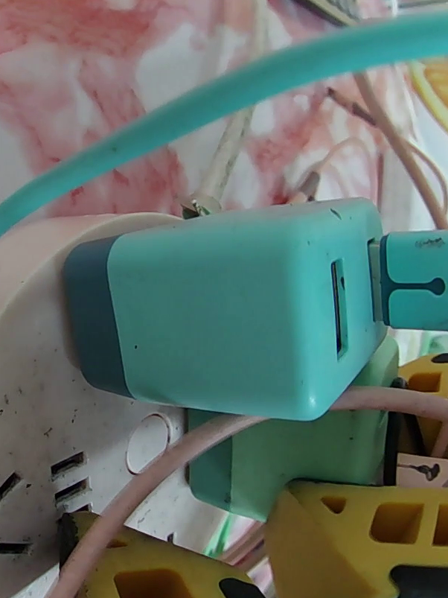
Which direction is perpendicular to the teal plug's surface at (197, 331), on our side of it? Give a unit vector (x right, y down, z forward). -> x=-0.50, y=0.21, z=-0.84
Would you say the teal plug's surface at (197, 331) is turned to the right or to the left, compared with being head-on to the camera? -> To the left
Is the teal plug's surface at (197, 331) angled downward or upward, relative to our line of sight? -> Downward
